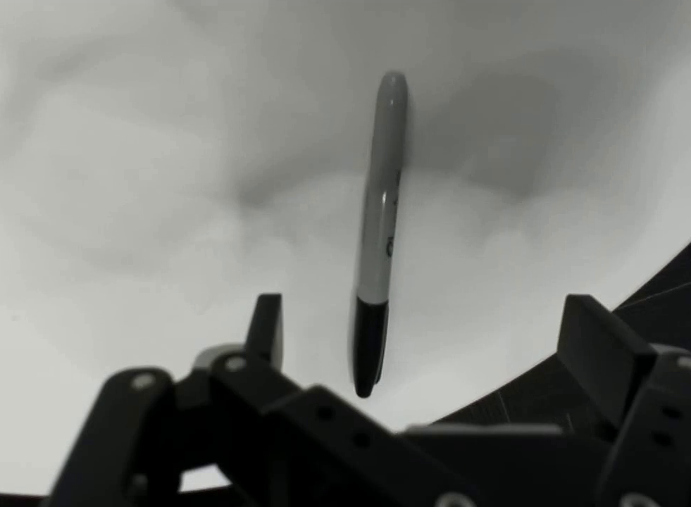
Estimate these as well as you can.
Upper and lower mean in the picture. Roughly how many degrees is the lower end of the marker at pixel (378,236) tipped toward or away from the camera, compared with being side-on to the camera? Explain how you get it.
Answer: Ends: lower (362,397); upper (395,71)
Axis, upper to lower (right, down, forward): (-0.07, 0.94, 0.34)
Result: Away by 19°
